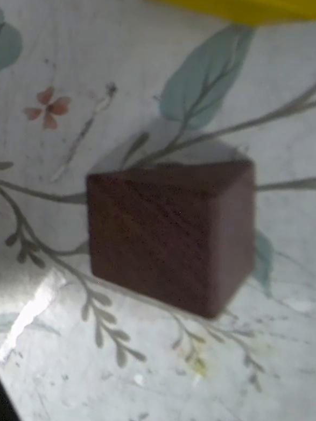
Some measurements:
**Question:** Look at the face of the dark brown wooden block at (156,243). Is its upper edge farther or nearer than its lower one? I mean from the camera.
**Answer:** nearer

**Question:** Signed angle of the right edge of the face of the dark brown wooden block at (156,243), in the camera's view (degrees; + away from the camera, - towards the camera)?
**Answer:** -25

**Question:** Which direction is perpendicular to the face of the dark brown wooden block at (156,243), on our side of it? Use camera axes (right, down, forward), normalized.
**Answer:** [-0.38, 0.34, -0.86]

